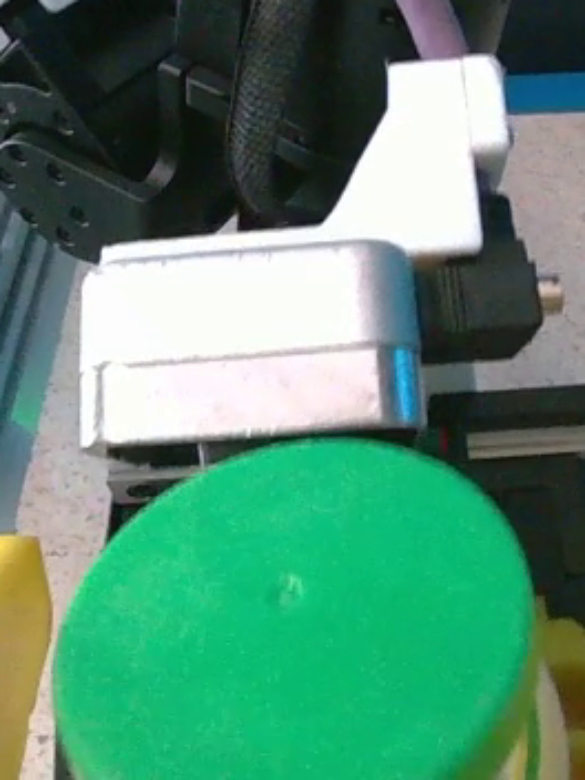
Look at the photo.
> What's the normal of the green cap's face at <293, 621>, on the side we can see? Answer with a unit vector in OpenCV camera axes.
x=-0.14, y=-0.69, z=-0.71
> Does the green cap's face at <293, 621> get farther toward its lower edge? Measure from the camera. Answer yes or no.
No.
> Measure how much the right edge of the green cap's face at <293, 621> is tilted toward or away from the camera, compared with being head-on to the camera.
Toward by 9 degrees.
